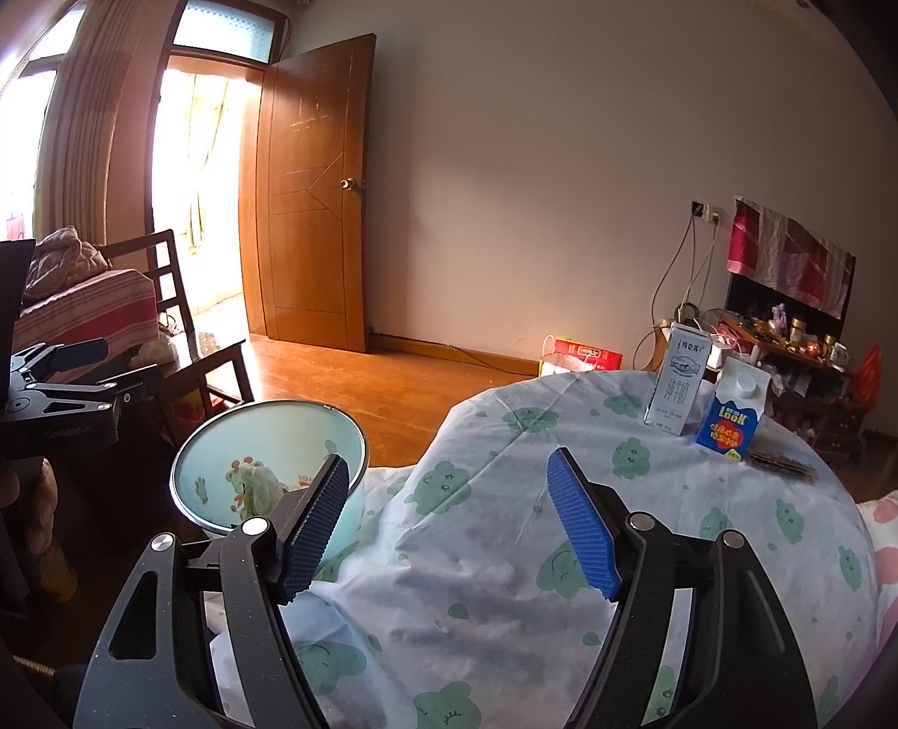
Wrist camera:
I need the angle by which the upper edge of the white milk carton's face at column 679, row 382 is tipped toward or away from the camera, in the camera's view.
21 deg toward the camera.
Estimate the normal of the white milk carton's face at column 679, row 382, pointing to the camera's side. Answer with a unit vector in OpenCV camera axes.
(-0.57, 0.31, -0.76)
